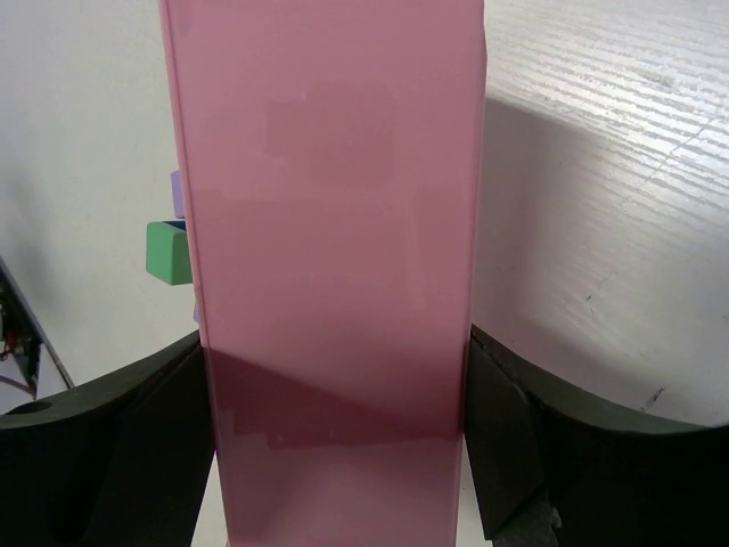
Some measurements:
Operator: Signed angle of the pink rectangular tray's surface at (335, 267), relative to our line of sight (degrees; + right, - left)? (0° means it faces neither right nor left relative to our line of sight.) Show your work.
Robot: Normal (right, down, forward): x=0.08, y=0.25, z=-0.97
Result: 1
